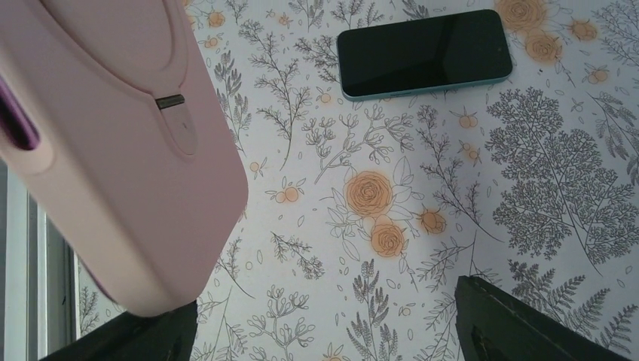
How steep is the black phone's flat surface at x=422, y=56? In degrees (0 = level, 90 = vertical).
1°.

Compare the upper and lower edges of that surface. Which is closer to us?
The lower edge.

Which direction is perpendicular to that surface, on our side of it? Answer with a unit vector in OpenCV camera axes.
[-0.12, -0.24, -0.96]

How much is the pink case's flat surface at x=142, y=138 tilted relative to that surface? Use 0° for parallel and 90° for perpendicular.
83°.

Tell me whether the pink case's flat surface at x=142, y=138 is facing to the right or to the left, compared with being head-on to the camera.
To the right.

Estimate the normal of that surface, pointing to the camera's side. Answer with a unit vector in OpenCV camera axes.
[0.95, -0.23, -0.19]

